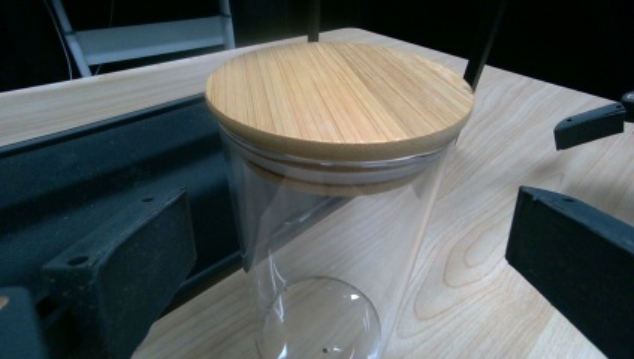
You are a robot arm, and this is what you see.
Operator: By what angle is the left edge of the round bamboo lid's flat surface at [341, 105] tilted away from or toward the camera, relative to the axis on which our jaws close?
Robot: Toward by 2 degrees
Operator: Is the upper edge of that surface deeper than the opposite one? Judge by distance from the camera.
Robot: Yes
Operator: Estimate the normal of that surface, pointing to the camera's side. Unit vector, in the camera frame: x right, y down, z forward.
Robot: x=0.03, y=-0.78, z=-0.63
